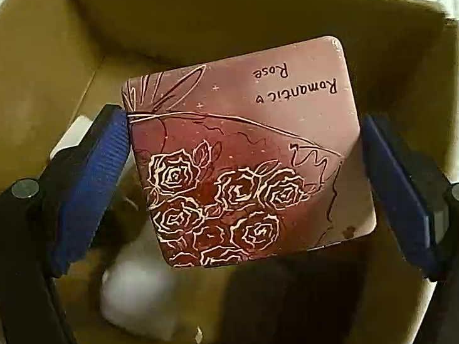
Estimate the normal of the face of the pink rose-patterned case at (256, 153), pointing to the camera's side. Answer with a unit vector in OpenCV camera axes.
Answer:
[-0.12, 0.17, -0.98]
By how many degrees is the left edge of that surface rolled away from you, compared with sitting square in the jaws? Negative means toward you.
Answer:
4
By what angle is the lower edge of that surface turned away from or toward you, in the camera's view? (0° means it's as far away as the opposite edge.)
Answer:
7 deg away
